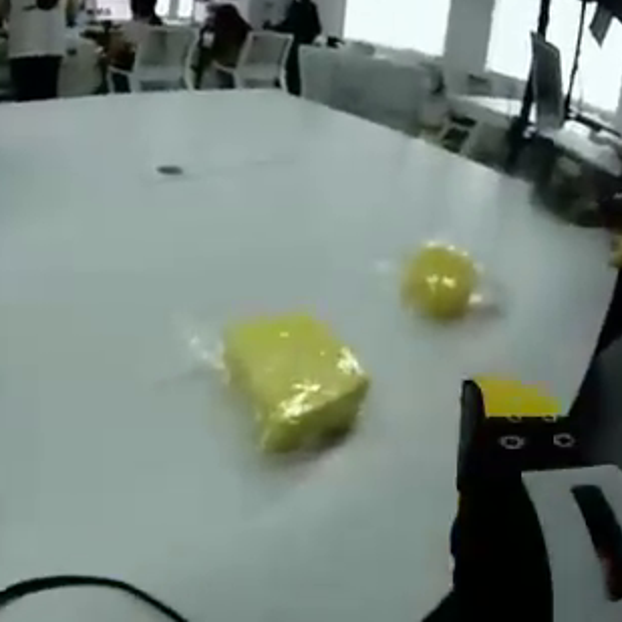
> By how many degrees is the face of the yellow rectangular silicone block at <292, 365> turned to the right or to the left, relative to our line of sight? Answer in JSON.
{"direction": "right", "degrees": 15}
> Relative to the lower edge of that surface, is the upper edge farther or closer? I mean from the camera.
farther
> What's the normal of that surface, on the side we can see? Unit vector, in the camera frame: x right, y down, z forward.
[0.21, -0.73, -0.65]
